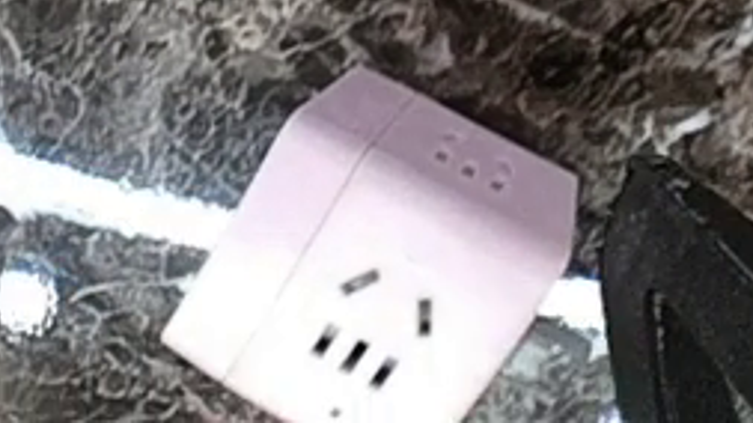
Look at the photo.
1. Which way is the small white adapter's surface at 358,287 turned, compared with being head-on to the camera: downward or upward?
Down
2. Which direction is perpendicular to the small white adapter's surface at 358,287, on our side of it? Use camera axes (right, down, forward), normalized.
[-0.19, 0.27, -0.94]
